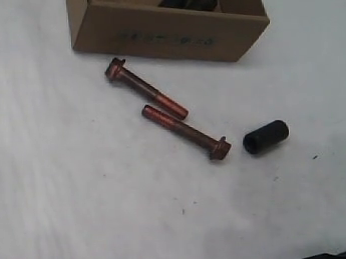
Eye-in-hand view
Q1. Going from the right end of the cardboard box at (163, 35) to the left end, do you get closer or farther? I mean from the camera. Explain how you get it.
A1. Ends: left (65, 30); right (266, 39)
Axis, right to left (right, down, forward): (-0.93, -0.03, -0.36)
Result: Closer

